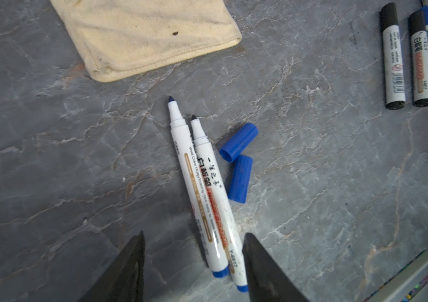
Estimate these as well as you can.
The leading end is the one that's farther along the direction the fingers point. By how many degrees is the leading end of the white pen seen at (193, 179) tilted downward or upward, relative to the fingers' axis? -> up by 58 degrees
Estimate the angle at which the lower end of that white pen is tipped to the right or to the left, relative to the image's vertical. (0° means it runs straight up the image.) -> right by 16 degrees
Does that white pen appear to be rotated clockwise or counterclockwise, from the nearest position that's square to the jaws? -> CCW
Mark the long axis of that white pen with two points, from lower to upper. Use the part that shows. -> (221, 277) and (170, 96)
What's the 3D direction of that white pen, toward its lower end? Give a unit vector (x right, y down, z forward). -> x=0.30, y=0.95, z=-0.03
